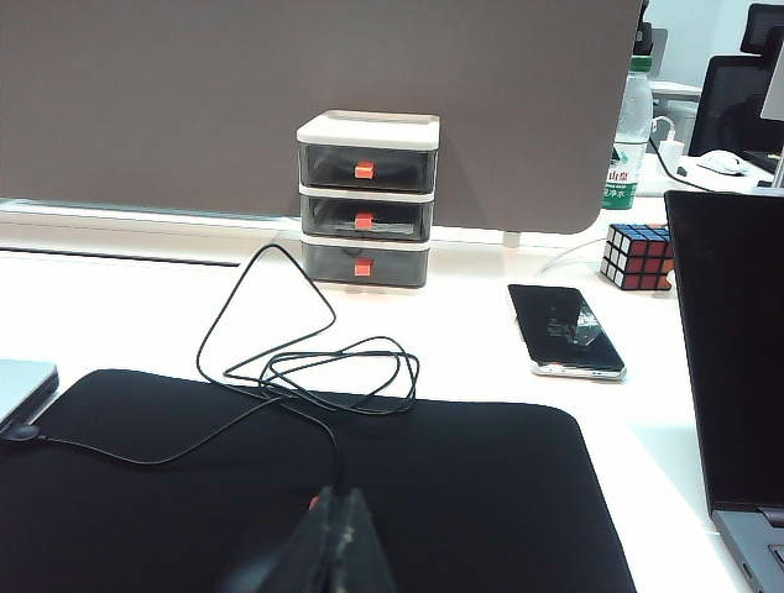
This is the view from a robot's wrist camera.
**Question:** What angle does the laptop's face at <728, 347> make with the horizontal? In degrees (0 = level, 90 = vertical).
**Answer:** 59°.

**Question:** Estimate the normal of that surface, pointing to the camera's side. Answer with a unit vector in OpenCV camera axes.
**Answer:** (-0.12, -0.12, -0.99)

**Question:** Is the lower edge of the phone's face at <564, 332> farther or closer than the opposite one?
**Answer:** Closer.

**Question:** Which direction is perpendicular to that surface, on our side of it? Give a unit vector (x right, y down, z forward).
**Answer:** (0.04, -0.90, -0.43)

